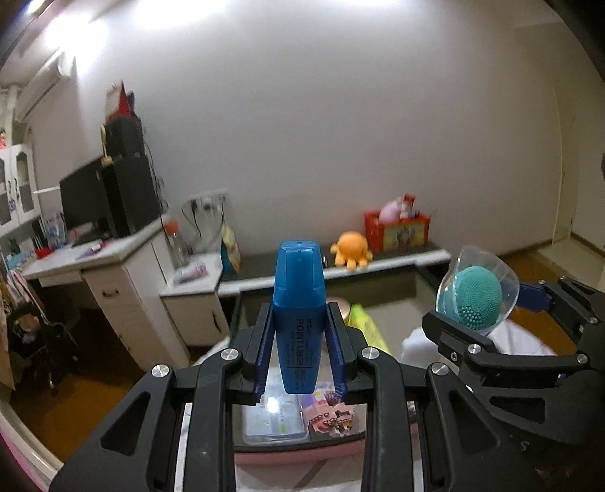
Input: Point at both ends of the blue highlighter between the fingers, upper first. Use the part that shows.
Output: [299, 240] and [300, 394]
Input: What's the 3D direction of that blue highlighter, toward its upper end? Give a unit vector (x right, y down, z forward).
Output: x=-0.01, y=-0.96, z=-0.29
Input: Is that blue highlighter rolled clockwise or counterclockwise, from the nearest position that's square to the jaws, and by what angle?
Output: CCW by 1 deg
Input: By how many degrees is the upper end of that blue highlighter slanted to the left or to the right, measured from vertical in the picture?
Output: 0 deg
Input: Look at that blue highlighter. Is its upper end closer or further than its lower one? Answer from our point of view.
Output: closer
